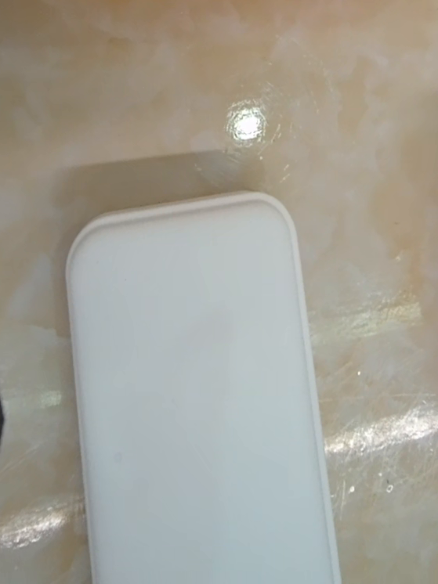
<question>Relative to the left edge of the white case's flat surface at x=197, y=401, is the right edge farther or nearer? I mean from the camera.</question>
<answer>Farther</answer>
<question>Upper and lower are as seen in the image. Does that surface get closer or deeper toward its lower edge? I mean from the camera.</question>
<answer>Deeper</answer>
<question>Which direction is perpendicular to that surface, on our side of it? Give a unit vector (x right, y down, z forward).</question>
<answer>x=0.19, y=0.18, z=-0.97</answer>
